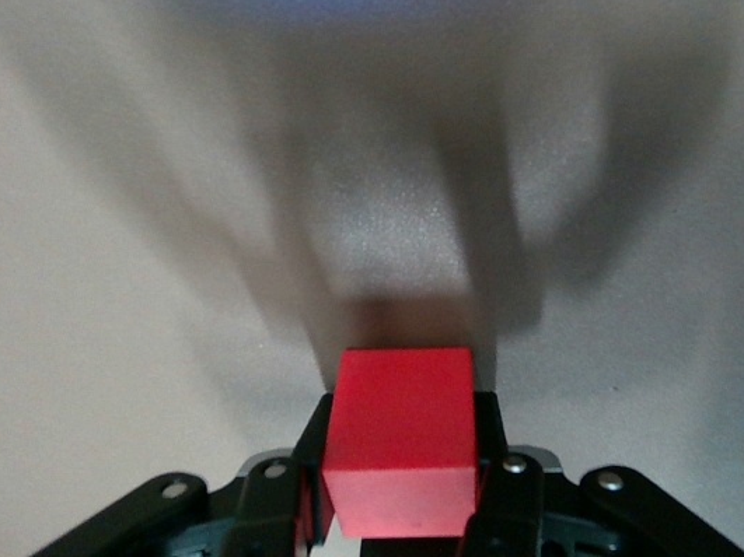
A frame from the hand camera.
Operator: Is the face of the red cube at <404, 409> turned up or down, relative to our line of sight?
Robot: up
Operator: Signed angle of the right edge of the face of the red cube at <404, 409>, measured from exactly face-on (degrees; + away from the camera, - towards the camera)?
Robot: -6
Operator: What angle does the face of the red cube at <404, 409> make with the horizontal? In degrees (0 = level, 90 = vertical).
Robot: 88 degrees
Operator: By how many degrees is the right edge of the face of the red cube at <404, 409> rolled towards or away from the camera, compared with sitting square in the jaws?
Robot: towards by 2 degrees
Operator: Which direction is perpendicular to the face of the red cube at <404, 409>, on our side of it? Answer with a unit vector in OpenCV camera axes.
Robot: [-0.12, -0.75, -0.65]
